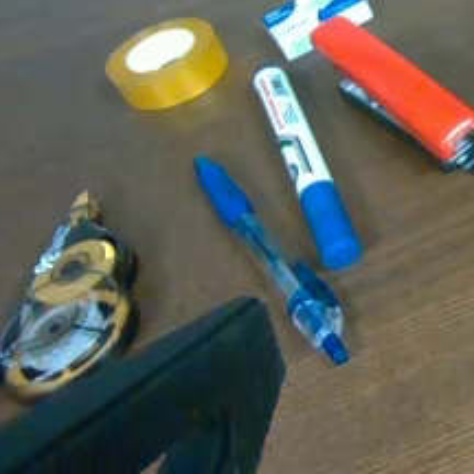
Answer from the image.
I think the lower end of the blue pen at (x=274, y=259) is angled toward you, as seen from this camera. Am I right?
Yes.
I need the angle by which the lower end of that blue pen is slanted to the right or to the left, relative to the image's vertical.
38° to the right.
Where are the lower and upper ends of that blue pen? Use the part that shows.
(x=351, y=356) and (x=194, y=159)
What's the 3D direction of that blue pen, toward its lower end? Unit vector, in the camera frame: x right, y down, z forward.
x=0.39, y=0.55, z=-0.73
